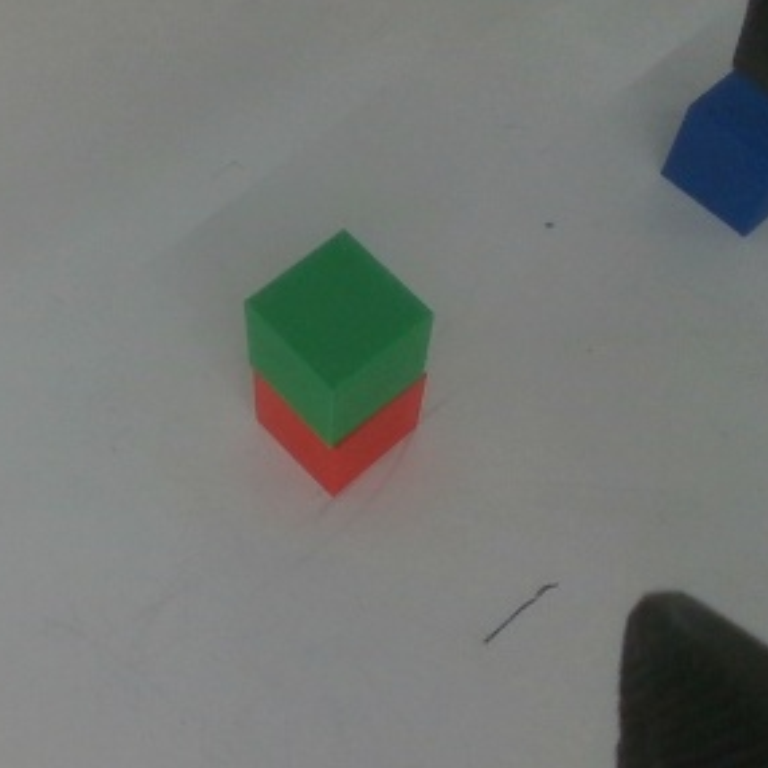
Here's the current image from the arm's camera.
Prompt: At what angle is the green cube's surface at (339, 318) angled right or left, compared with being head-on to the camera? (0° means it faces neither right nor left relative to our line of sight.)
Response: 3° left

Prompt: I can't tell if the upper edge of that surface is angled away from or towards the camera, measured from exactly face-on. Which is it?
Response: Away

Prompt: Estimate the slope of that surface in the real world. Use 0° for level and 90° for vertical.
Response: 11°

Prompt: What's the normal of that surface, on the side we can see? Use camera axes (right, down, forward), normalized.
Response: [-0.01, -0.32, -0.95]

